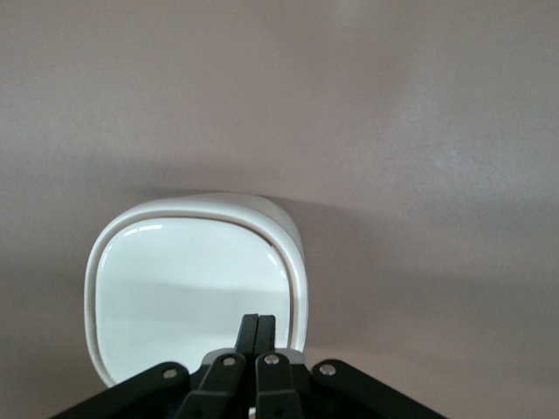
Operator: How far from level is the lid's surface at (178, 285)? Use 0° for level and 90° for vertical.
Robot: 1 deg
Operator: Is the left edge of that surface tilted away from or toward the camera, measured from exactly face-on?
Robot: away
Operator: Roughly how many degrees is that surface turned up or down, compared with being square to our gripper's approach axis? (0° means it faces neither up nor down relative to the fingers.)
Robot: 0 deg
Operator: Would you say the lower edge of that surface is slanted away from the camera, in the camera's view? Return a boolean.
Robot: true
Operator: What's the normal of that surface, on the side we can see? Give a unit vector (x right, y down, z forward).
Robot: x=-0.08, y=0.13, z=-0.99
